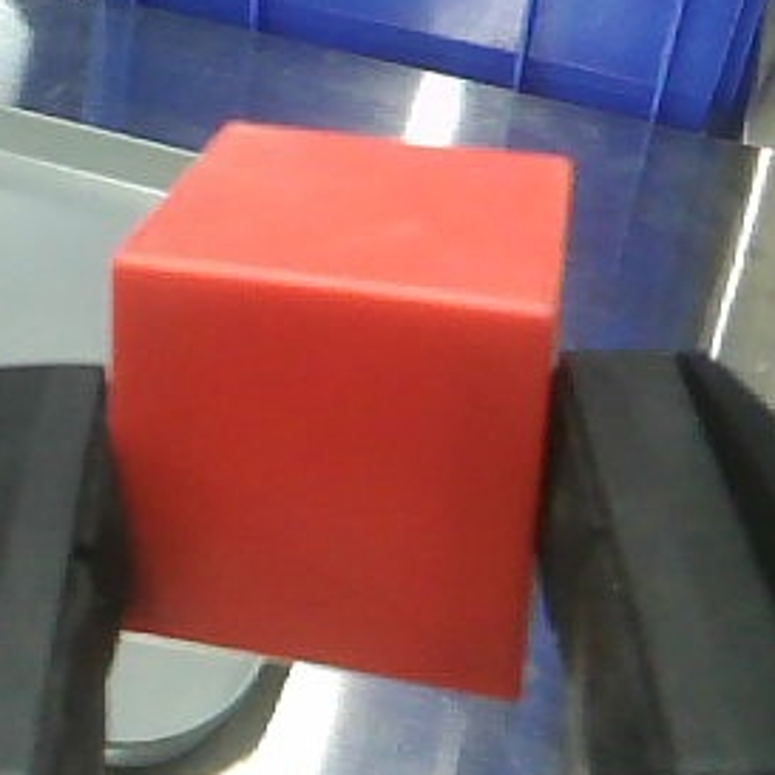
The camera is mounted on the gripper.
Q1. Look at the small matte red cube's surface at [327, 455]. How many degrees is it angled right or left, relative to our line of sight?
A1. 8 degrees left

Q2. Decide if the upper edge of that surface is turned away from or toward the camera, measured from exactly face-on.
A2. Toward the camera

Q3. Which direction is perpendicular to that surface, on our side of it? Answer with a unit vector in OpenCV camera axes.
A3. x=-0.08, y=0.46, z=-0.89

